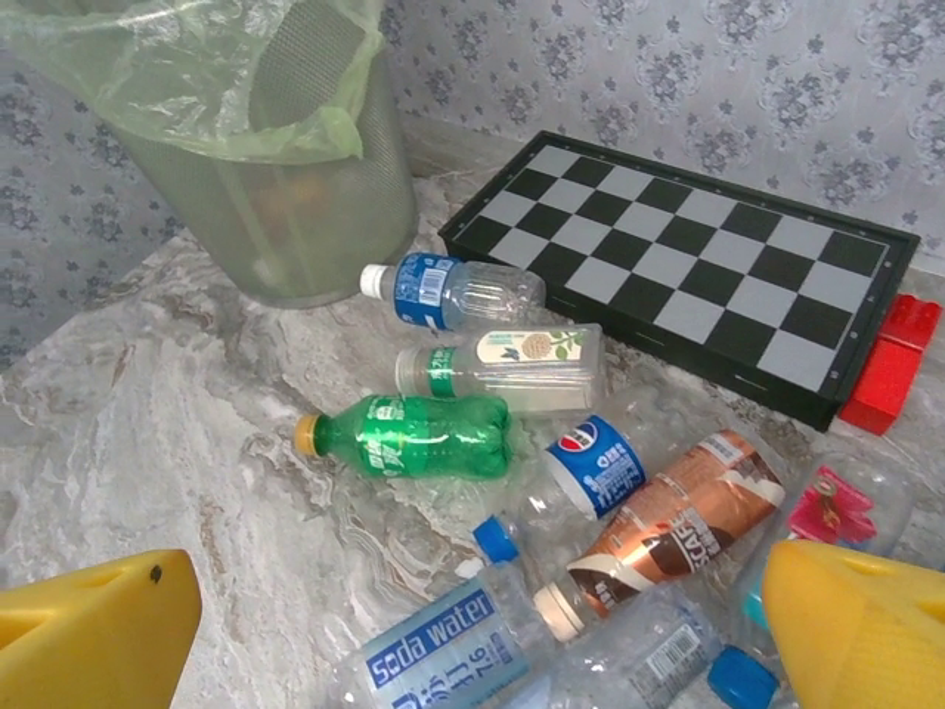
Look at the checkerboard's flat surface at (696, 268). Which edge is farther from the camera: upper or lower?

Upper.

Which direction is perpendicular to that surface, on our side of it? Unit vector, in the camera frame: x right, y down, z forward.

(-0.16, -0.58, -0.79)

